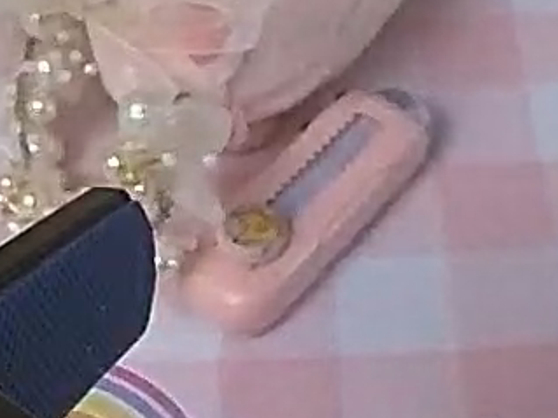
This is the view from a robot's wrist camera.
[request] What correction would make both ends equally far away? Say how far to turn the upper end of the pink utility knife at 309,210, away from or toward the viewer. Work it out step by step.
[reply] Ends: upper 412,93; lower 205,327
Axis, lower to upper (right, down, forward): [0.59, -0.65, 0.49]
Result: Turn it 30° toward the viewer
